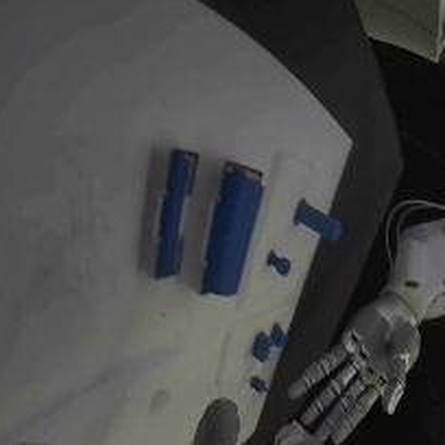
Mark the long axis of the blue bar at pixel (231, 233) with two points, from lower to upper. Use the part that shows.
(217, 297) and (246, 168)
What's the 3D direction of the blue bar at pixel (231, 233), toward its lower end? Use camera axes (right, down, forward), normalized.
[-0.24, 0.95, 0.19]
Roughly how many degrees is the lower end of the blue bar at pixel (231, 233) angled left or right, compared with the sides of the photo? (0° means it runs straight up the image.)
left by 13 degrees
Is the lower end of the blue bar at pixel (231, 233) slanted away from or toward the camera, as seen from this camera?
away
